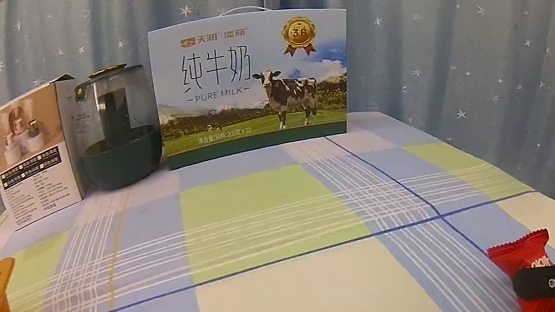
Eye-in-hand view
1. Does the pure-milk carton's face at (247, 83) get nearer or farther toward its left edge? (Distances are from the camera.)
Nearer.
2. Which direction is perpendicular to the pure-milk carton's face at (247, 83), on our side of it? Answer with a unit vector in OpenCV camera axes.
[0.27, 0.25, -0.93]
